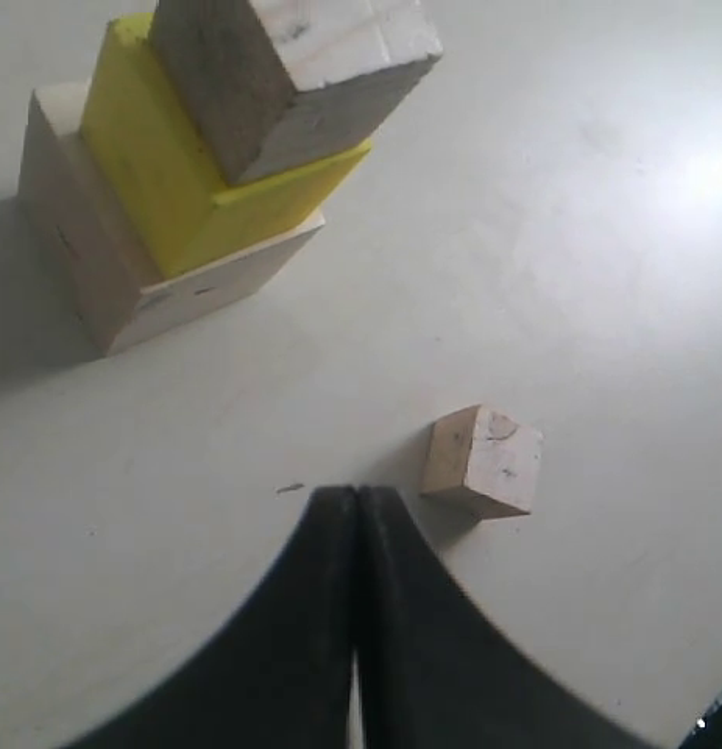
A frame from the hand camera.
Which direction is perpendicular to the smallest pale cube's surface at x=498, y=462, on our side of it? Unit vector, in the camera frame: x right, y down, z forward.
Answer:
(0.45, -0.23, -0.86)
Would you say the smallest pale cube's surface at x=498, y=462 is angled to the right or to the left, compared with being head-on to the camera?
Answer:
to the right
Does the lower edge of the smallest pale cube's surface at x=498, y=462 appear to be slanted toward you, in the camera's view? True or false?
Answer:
true
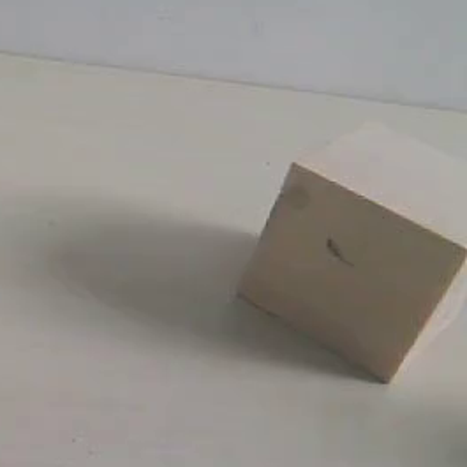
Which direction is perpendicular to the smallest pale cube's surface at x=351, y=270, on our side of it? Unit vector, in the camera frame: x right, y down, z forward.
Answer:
(-0.47, 0.34, -0.81)
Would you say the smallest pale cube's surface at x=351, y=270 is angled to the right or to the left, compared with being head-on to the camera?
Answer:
to the left
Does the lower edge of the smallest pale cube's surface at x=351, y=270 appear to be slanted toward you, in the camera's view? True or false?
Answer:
false
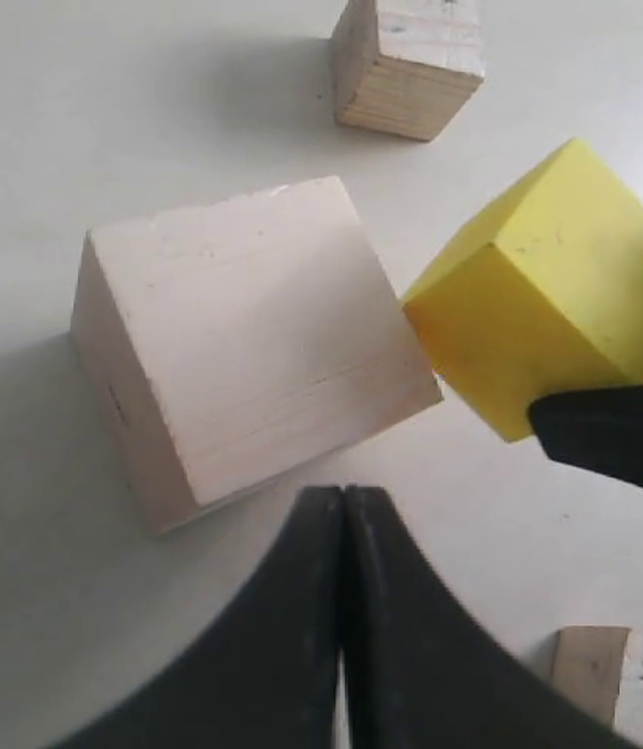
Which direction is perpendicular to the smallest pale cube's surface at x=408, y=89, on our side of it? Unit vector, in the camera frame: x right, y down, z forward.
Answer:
(0.05, 0.95, -0.29)
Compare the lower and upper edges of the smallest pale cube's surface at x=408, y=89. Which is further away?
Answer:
the lower edge
